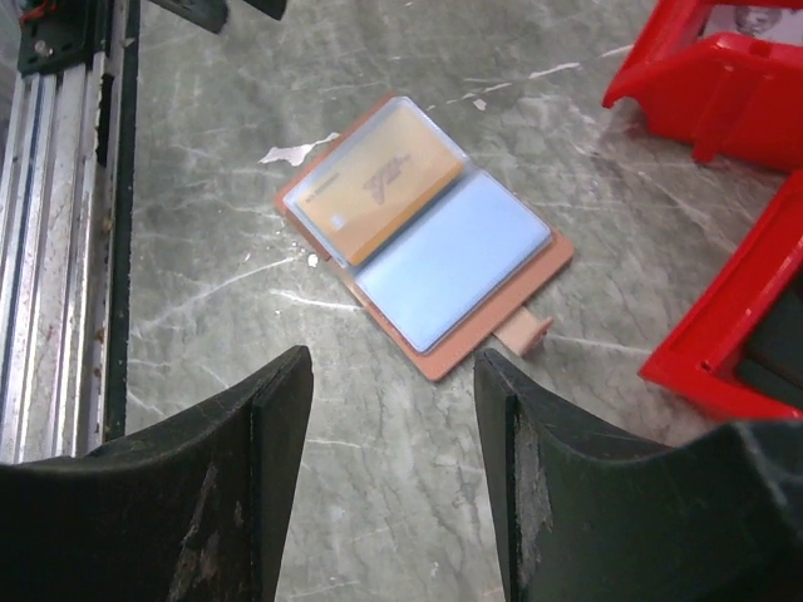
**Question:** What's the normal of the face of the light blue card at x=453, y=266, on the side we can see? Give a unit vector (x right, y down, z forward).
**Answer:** [-0.25, -0.28, -0.93]

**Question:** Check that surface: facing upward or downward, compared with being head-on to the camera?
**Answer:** up

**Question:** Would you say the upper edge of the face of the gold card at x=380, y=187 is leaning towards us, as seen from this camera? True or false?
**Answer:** false

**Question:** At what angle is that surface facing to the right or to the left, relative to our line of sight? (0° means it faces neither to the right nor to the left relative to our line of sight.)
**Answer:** left by 9 deg

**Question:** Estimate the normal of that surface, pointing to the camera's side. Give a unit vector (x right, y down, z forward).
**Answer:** [-0.11, -0.14, -0.98]

